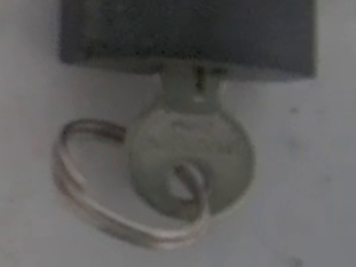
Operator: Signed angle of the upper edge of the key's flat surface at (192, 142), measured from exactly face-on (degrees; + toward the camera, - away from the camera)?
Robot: 0
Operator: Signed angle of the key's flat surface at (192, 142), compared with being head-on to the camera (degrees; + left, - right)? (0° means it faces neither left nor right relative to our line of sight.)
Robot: -23
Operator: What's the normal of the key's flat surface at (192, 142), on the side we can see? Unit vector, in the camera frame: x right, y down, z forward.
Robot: x=0.37, y=0.00, z=-0.93
